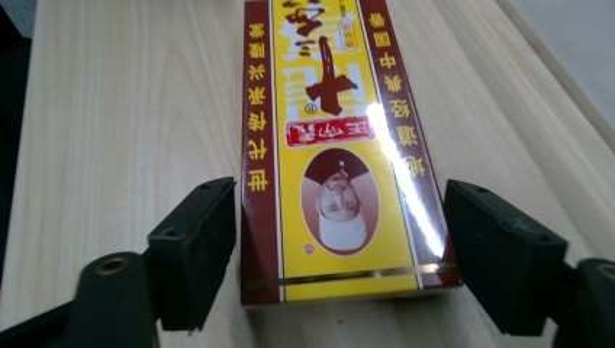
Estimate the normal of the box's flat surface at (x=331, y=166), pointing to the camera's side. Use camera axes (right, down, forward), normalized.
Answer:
[-0.04, -0.40, -0.92]
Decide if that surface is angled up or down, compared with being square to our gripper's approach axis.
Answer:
up
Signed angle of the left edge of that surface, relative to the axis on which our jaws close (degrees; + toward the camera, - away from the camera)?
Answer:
-3
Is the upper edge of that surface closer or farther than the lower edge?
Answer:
farther
